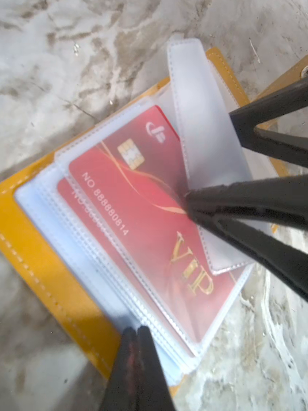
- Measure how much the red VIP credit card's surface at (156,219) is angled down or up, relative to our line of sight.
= 9° up
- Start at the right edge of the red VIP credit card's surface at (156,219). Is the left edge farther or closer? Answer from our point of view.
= Closer
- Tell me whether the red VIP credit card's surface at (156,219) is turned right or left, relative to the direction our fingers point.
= Right
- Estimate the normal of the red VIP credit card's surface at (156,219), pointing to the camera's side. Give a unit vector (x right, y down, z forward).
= [0.49, -0.18, -0.85]
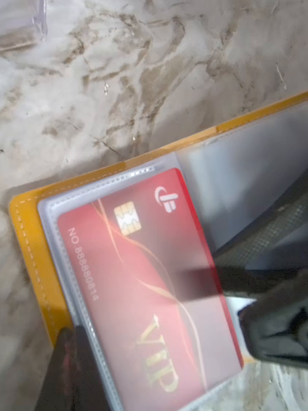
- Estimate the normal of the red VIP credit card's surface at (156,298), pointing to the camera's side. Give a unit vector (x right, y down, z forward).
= [0.48, -0.03, -0.88]
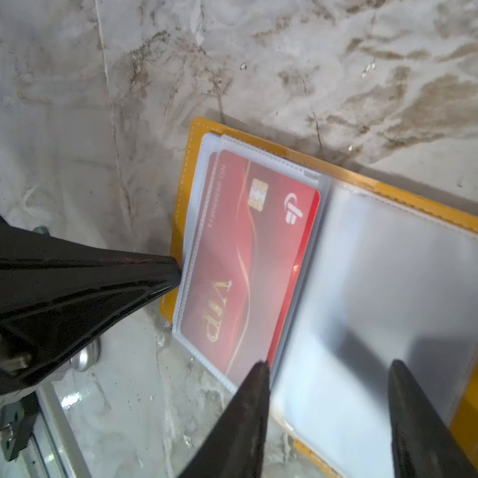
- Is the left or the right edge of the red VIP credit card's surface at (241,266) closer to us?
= The right edge
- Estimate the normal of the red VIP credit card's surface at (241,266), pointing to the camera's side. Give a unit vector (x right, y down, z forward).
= [-0.72, 0.09, -0.69]
